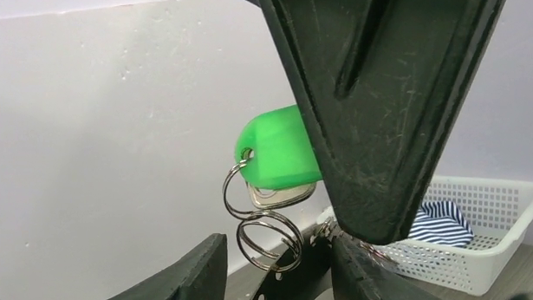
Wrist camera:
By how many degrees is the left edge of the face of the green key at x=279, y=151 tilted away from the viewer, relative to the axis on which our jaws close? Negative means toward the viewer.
20
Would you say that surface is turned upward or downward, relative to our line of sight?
Upward.
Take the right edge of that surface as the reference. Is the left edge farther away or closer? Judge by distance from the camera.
Farther away.
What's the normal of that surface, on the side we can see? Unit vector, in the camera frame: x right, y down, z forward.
x=-0.38, y=-0.28, z=-0.88
